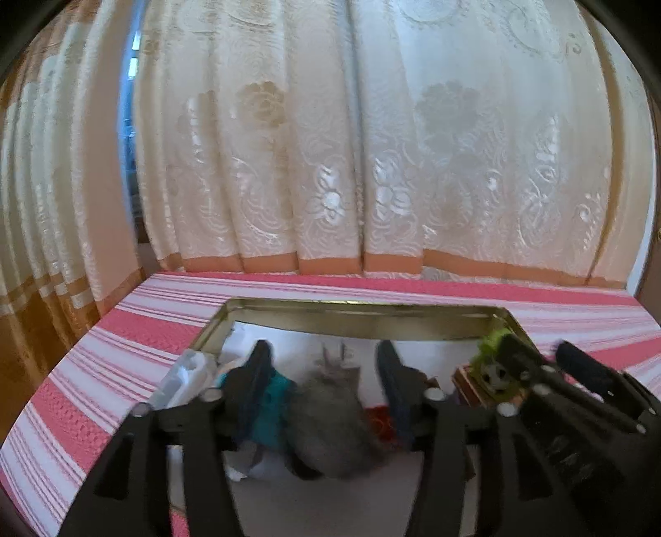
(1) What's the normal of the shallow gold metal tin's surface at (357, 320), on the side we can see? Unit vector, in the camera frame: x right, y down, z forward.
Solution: x=-0.10, y=0.33, z=-0.94
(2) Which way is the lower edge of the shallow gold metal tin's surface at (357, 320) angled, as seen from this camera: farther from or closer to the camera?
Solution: Farther from the camera
